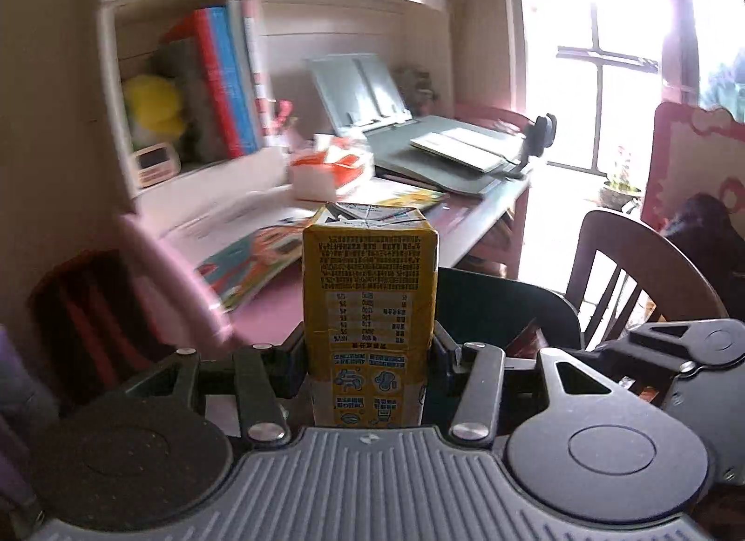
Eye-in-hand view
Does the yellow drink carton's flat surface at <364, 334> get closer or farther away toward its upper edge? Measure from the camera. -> closer
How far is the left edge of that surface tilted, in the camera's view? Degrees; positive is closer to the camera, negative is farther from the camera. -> 0
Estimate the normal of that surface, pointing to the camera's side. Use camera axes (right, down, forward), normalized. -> (0.02, 0.31, -0.95)
